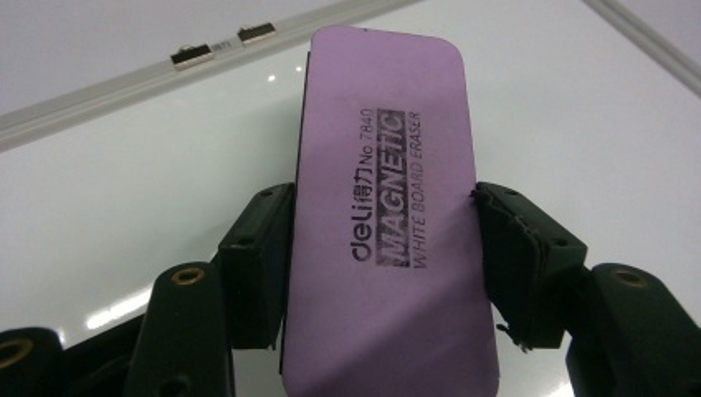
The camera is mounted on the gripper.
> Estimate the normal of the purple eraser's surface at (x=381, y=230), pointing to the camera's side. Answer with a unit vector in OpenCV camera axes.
(0.11, -0.37, -0.92)
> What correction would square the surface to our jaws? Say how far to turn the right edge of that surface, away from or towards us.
turn it 6 degrees towards us
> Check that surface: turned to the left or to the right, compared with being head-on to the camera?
right
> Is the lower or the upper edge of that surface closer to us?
lower
